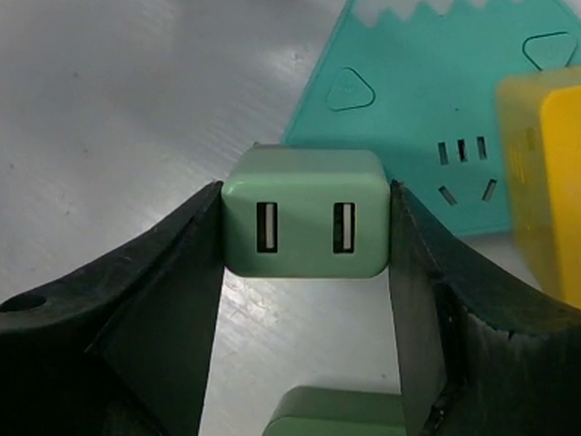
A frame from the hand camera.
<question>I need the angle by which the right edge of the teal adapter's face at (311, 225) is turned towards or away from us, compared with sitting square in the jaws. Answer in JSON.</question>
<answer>{"direction": "away", "degrees": 1}</answer>
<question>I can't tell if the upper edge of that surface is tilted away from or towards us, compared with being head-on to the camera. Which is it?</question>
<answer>Towards</answer>
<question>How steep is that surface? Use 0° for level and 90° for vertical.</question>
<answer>17 deg</answer>
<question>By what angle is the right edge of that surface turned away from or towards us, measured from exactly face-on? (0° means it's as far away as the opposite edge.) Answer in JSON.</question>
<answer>{"direction": "towards", "degrees": 1}</answer>
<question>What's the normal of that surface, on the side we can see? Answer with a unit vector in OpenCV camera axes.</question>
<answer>x=-0.06, y=0.29, z=-0.96</answer>
